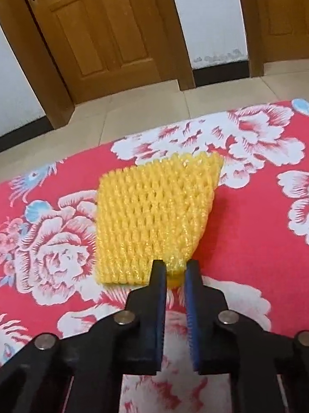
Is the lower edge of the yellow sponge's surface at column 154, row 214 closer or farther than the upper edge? Closer.
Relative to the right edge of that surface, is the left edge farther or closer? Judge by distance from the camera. Farther.
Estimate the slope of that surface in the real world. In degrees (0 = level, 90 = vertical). 13 degrees.
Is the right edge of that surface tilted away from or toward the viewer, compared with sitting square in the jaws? Toward.
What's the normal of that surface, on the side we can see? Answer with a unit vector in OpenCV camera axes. (-0.41, -0.45, -0.79)
